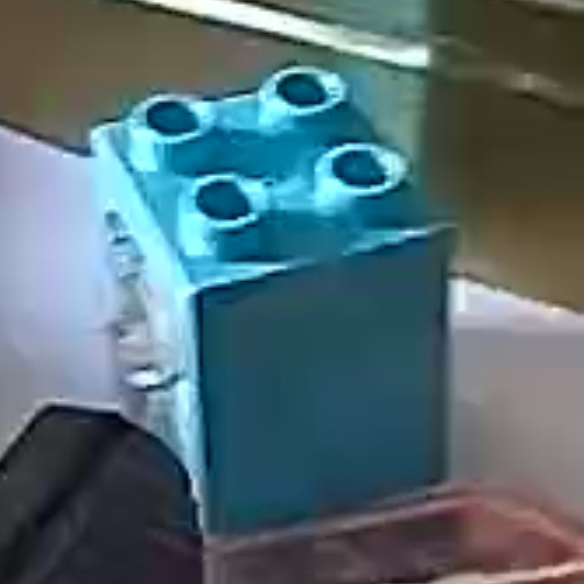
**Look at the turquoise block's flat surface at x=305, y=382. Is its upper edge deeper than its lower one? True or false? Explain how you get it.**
Normal (right, down, forward): [0.27, 0.51, -0.81]
Result: false

